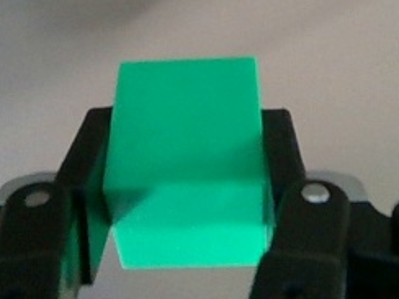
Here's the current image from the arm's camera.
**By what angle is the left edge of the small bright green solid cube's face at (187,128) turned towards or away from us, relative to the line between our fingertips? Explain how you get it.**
Normal (right, down, forward): [0.00, -0.60, -0.80]
Line between the fingertips: [1.00, -0.01, -0.04]
Result: 2° towards

